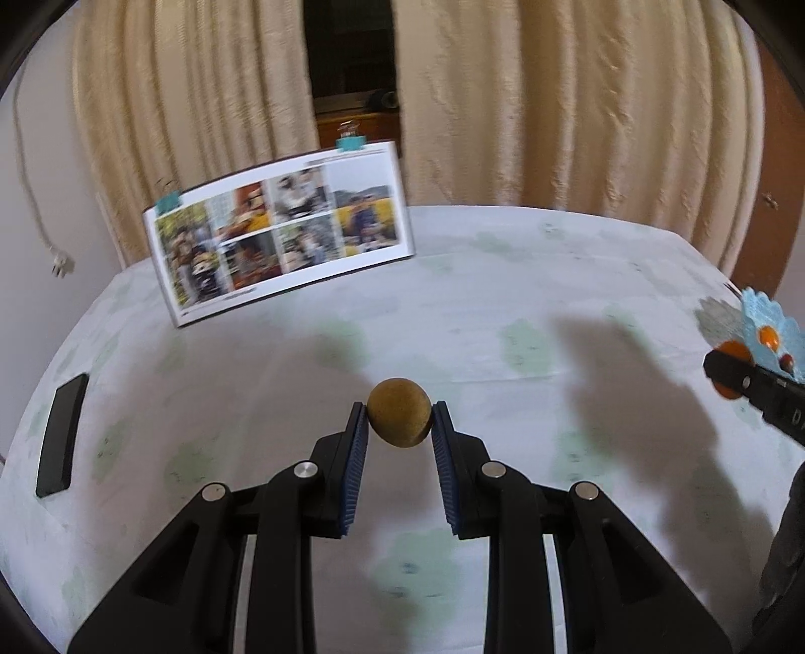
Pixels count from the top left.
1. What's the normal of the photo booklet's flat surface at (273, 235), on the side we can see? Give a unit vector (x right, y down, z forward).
(0.35, 0.33, -0.88)
